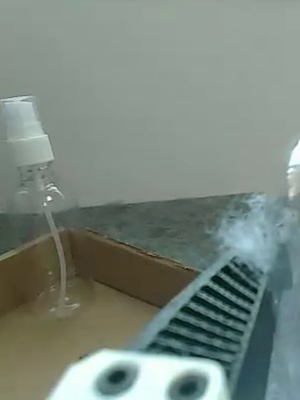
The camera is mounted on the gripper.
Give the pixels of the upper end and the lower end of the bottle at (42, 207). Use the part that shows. (20, 96) and (65, 316)
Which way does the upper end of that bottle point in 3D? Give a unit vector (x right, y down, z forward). x=-0.10, y=-0.90, z=-0.41
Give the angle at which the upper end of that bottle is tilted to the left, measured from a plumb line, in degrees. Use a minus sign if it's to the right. 0
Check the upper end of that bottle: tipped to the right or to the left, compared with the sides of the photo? left
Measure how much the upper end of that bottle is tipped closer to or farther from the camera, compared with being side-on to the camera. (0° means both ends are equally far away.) 24° closer
